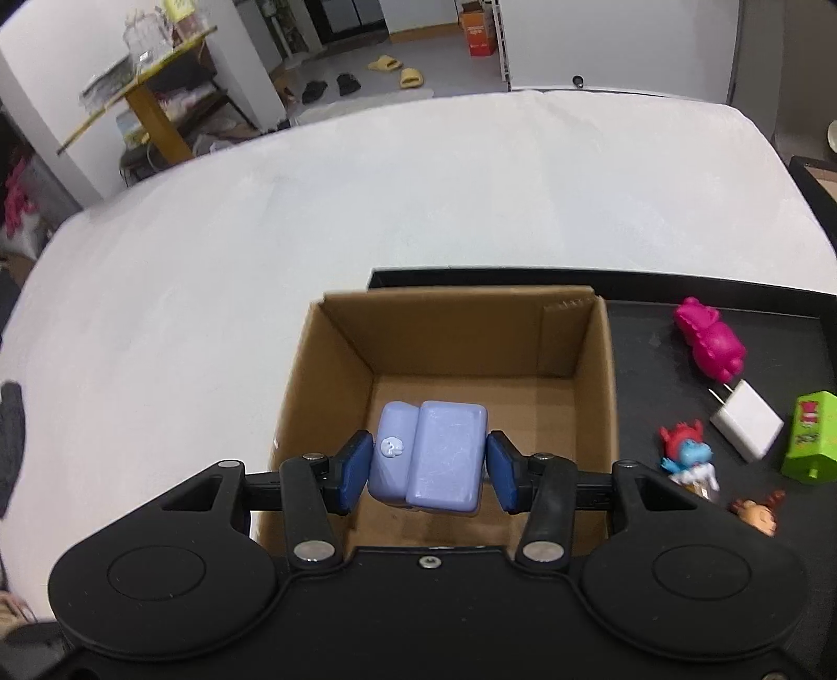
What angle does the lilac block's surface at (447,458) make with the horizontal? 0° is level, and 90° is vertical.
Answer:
10 deg
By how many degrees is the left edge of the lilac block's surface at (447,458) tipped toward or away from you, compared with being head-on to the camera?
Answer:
away from me by 1 deg
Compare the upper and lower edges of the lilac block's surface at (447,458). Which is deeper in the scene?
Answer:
the upper edge
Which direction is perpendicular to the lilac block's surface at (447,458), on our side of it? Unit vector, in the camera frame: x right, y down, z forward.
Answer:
(-0.08, -0.49, -0.87)
